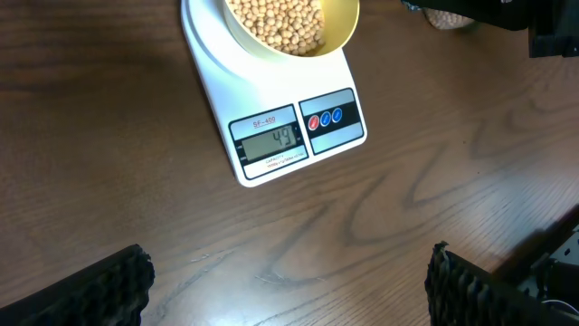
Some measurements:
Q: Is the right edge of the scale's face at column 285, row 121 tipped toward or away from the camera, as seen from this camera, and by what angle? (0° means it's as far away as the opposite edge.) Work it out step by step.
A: Normal (right, down, forward): [0.41, -0.01, -0.91]
Result: away by 24 degrees
